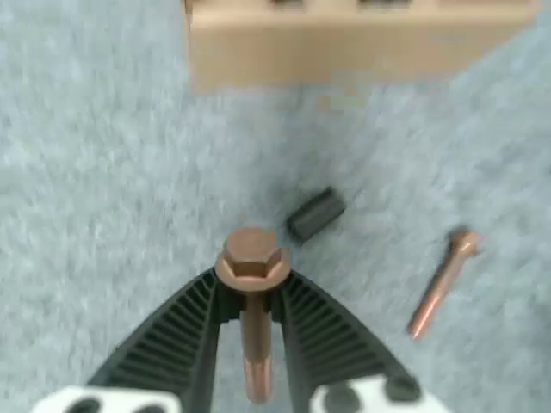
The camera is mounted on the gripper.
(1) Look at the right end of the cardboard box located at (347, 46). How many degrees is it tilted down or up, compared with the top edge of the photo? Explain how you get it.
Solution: Ends: right (533, 39); left (186, 53)
Result: Up by 2 degrees.
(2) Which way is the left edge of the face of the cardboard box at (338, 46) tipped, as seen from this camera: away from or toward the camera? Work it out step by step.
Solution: Normal (right, down, forward): [0.13, 0.98, -0.12]
Result: Toward the camera.
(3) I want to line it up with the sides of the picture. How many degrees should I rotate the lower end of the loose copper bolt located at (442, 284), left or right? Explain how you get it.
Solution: Ends: lower (411, 337); upper (473, 231)
Result: Turn it right by 30 degrees.
